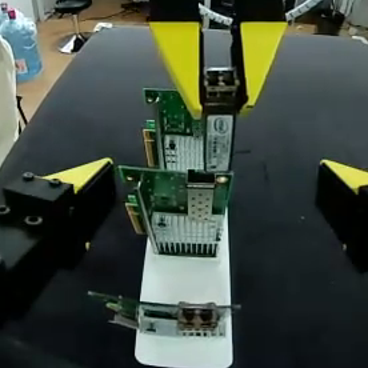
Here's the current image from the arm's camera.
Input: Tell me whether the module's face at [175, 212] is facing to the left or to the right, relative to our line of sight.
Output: Left
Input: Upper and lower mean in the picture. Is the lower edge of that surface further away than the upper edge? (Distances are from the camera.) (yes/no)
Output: Yes
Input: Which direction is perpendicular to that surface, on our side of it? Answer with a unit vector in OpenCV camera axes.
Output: [-0.09, 0.77, -0.63]
